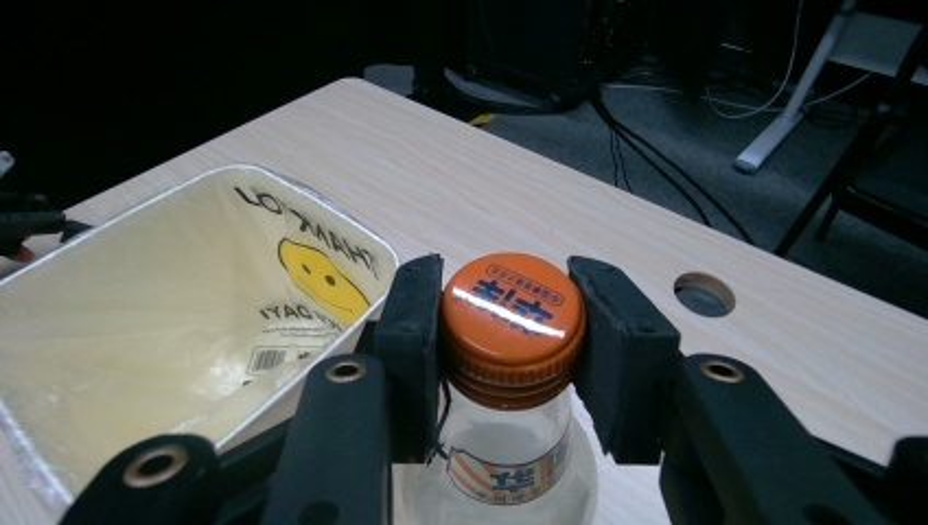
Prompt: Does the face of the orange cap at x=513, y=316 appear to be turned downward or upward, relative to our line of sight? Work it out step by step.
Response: Normal (right, down, forward): (0.02, -0.70, -0.71)
Result: Up.

